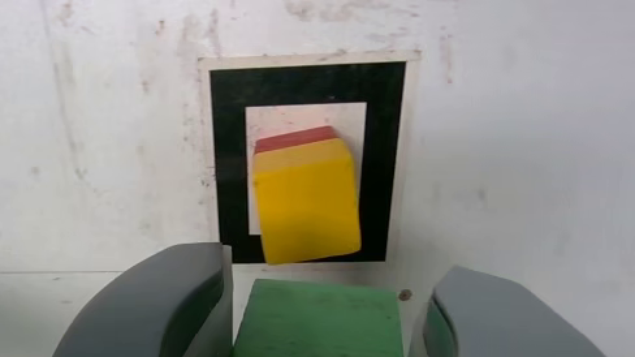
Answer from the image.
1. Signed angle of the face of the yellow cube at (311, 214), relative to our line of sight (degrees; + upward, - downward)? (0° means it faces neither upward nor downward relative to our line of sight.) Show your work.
Normal (right, down, forward): (0.07, 0.28, -0.96)
Result: -20
